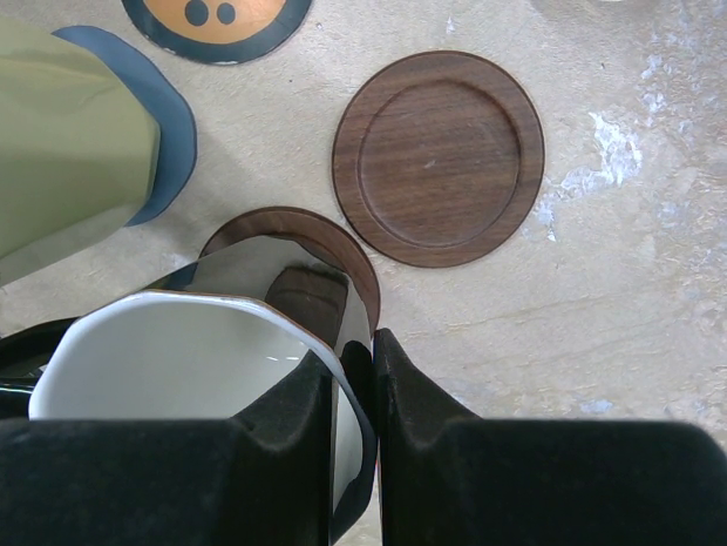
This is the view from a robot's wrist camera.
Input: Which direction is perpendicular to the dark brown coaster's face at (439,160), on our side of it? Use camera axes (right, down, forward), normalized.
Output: x=-0.05, y=0.28, z=-0.96
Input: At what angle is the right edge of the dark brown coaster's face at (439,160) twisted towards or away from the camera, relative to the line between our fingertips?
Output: 3 degrees towards
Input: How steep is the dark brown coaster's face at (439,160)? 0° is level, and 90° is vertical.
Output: 0 degrees
